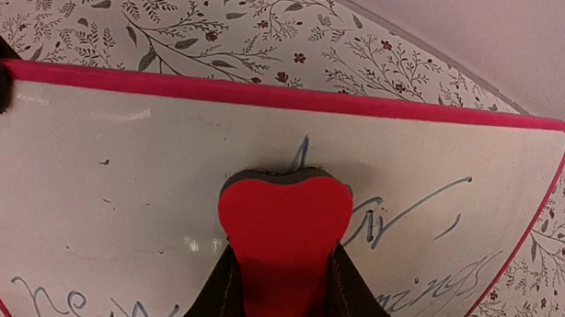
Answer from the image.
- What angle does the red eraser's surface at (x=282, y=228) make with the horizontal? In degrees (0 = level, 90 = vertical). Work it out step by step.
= Normal (right, down, forward): [0.09, 0.15, -0.98]
Up: [0.20, -0.32, -0.92]
Result: 28 deg
